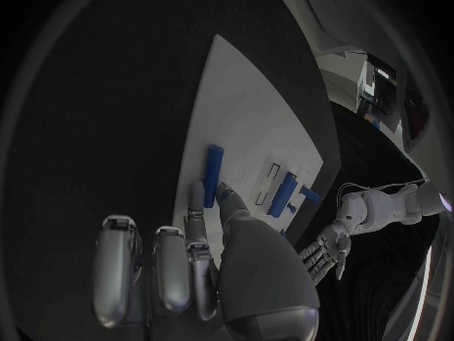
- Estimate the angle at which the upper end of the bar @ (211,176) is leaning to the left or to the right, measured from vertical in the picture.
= 7 degrees to the right
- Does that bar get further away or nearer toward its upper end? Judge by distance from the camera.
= Nearer
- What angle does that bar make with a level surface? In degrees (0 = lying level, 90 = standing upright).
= 0 degrees
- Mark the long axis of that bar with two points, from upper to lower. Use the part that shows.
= (215,145) and (208,208)
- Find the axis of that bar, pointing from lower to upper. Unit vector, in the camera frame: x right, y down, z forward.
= [0.20, -0.90, -0.38]
